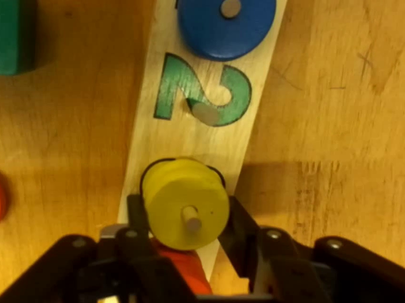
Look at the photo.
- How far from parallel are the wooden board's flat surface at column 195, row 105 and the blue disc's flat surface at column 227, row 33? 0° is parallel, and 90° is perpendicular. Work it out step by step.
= Normal (right, down, forward): (0.24, 0.27, -0.93)
Other normal: (0.21, 0.23, -0.95)
Result: 3°
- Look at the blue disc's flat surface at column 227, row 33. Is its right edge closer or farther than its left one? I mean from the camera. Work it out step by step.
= Normal (right, down, forward): (0.21, 0.23, -0.95)
Result: Farther
